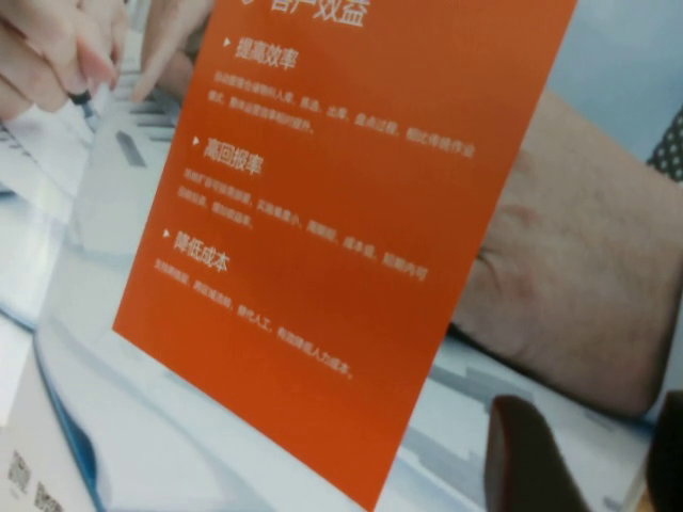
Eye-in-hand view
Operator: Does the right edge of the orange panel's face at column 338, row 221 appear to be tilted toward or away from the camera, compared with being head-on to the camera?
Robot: toward
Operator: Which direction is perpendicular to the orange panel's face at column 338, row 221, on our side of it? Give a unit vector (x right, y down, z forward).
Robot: [-0.55, -0.10, -0.83]
